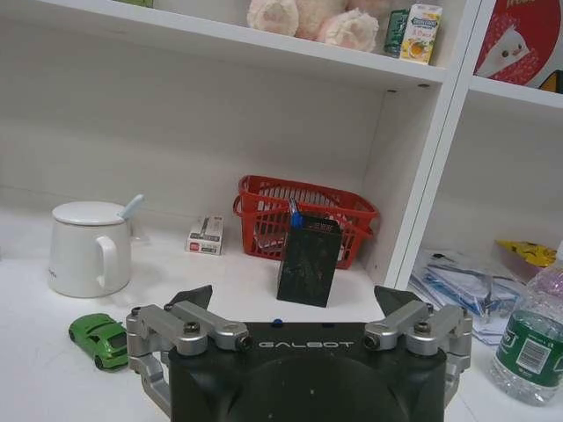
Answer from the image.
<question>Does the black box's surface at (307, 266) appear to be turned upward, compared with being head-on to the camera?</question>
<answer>no</answer>
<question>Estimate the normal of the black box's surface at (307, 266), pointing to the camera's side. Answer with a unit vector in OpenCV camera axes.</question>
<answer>(-0.02, 0.27, -0.96)</answer>
